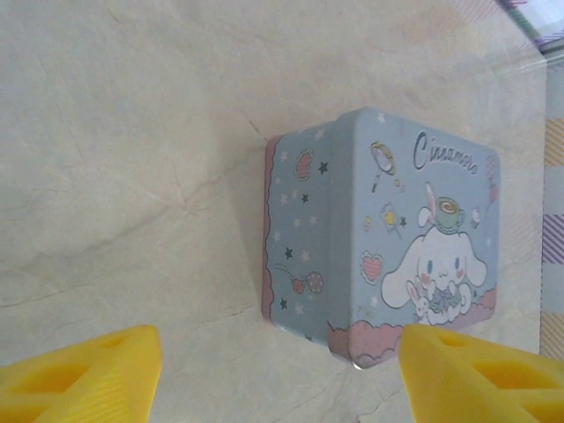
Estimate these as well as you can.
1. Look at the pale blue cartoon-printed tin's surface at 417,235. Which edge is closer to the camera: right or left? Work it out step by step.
Normal (right, down, forward): x=0.62, y=0.01, z=-0.78
Result: the left edge
